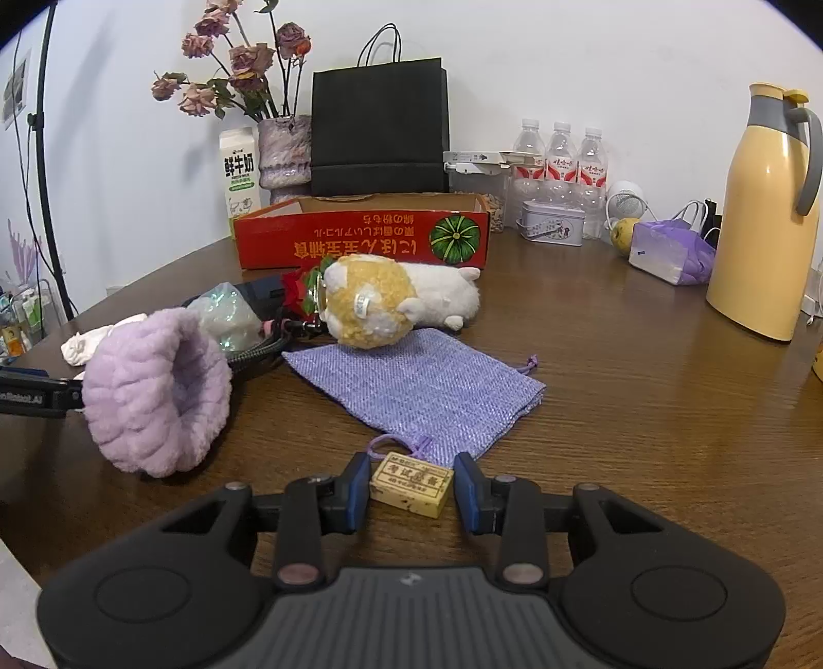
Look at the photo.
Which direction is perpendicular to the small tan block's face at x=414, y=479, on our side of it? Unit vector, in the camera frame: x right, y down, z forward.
x=-0.03, y=-0.88, z=-0.47
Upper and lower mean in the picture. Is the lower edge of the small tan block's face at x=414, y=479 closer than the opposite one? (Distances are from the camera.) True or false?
true
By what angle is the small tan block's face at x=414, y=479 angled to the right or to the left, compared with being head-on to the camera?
left by 2°
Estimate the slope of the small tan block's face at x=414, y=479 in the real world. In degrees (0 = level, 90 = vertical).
2°
